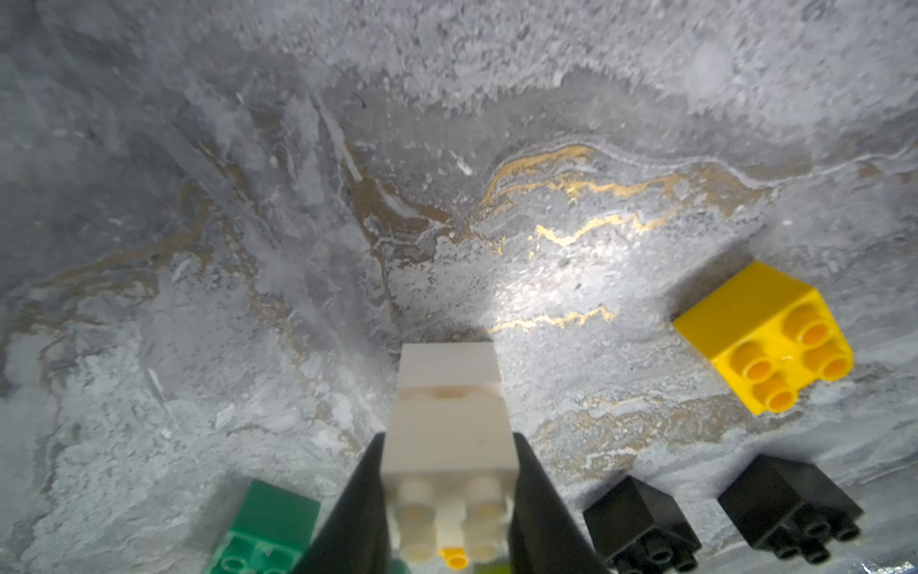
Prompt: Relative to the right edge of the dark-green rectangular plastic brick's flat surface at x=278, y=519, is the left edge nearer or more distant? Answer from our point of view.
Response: nearer

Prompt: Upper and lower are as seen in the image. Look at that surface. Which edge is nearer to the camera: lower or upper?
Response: lower

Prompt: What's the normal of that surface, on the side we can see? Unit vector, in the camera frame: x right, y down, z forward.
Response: [0.56, -0.74, -0.36]

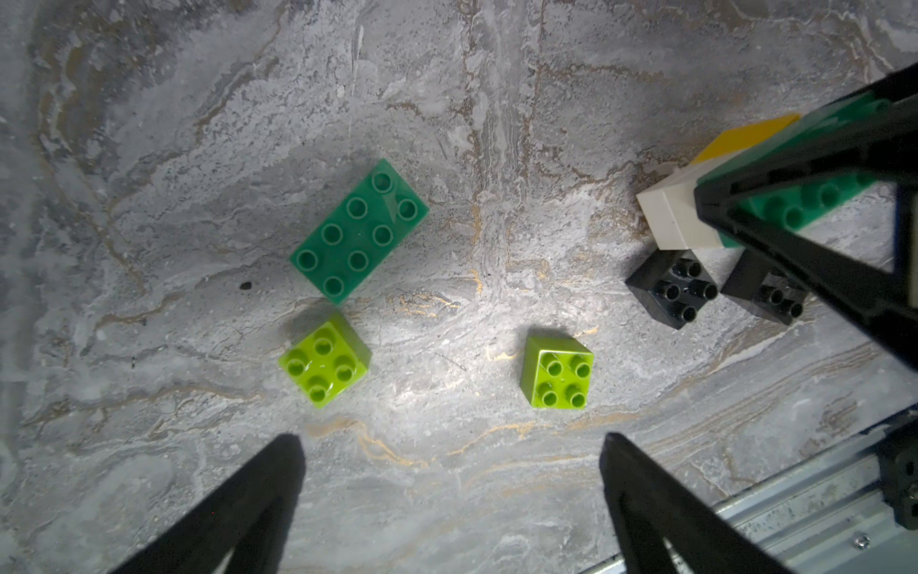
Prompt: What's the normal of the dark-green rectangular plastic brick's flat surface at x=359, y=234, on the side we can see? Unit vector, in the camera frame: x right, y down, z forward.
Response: [0.12, 0.16, -0.98]

